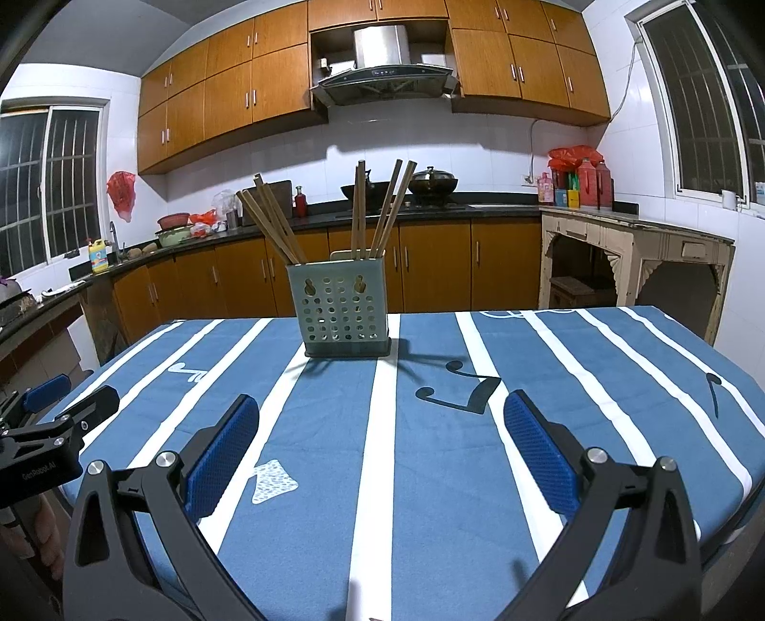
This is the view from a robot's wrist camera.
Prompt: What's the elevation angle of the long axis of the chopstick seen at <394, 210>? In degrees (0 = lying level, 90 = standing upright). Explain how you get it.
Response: Ends: upper <413, 161>; lower <377, 259>
Axis, lower to upper (right, down, forward): [0.33, -0.86, -0.40]
Up: [-0.07, -0.93, -0.36]
Result: 67°

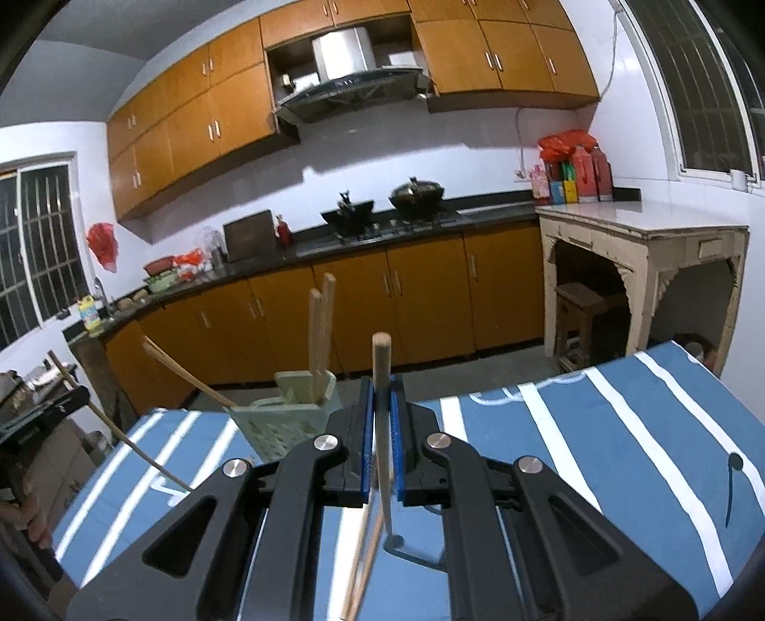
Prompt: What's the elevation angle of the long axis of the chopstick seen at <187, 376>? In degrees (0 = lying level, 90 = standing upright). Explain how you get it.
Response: Ends: right <235, 408>; left <141, 340>
Axis, left to right (right, down, forward): [0.46, 0.63, 0.63]
Up: [-0.19, -0.92, -0.35]
Result: 62°

